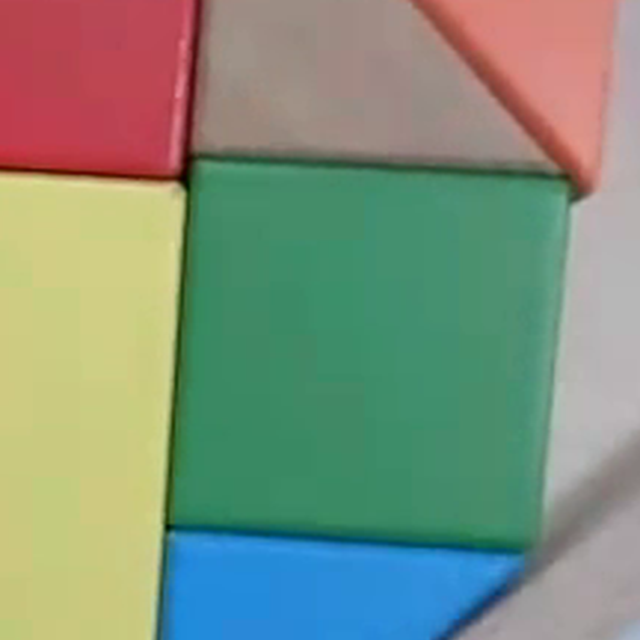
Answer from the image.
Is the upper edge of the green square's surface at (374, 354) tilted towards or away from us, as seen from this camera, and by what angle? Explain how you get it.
Normal (right, down, forward): (0.27, 0.01, -0.96)
Result: towards us by 2 degrees
